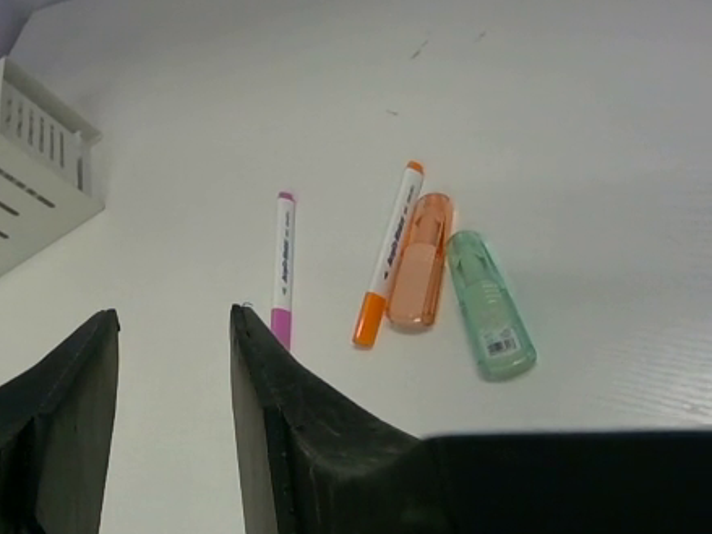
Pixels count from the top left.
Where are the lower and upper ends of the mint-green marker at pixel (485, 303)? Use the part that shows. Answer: (512, 377) and (458, 232)
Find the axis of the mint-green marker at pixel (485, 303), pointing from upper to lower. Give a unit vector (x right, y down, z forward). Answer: [0.19, 0.81, -0.56]
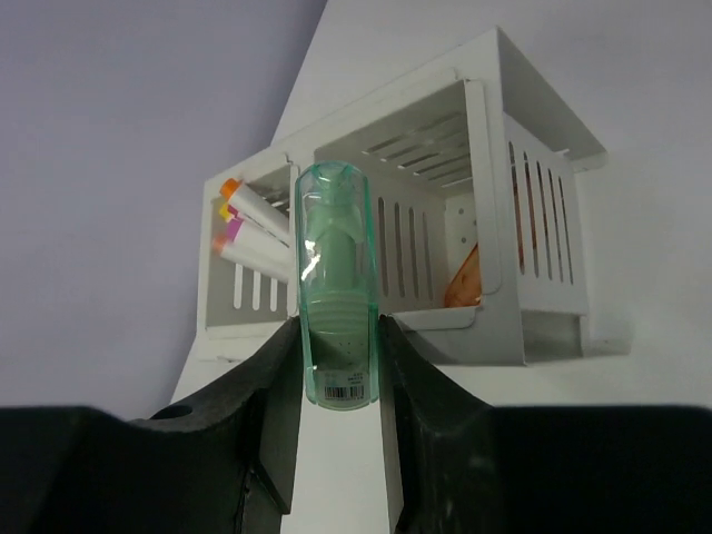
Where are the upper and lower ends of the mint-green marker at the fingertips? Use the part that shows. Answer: (326, 161) and (352, 409)
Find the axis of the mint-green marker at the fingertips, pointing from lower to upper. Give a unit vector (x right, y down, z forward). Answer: [-0.10, -0.99, -0.11]
